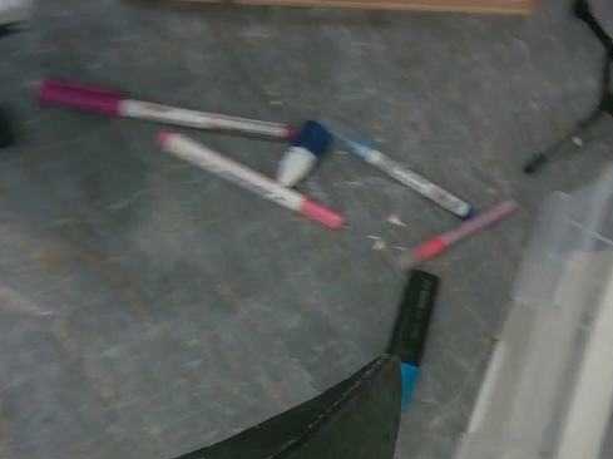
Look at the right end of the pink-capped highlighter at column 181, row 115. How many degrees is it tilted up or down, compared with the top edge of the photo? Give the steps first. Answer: Ends: right column 295, row 135; left column 37, row 90
Result: 10° down
